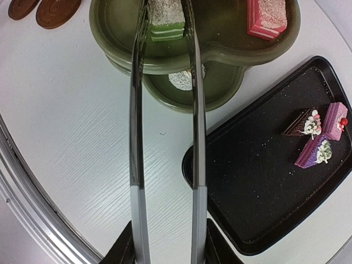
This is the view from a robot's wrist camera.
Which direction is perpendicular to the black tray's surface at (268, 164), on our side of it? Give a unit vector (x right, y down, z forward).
[0.00, 0.03, -1.00]

